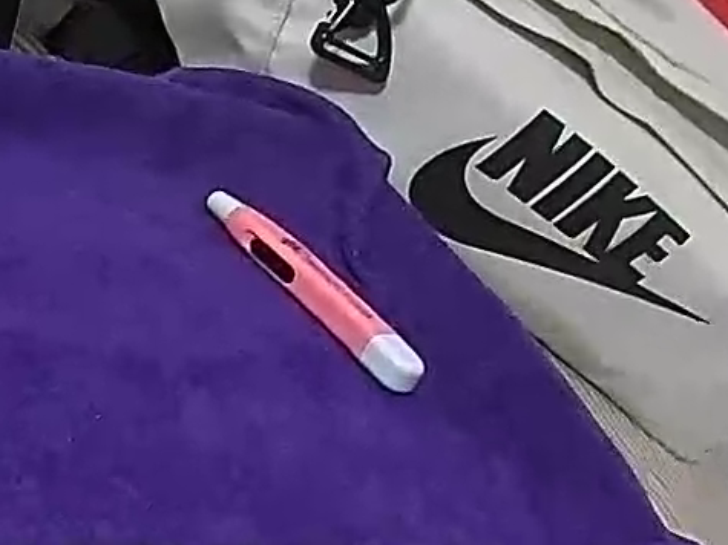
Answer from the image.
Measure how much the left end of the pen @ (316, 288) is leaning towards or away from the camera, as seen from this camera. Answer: away from the camera by 27 deg
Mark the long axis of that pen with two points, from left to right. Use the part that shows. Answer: (210, 196) and (415, 388)
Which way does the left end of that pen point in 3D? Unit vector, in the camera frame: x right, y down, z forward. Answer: (-0.68, -0.60, 0.43)
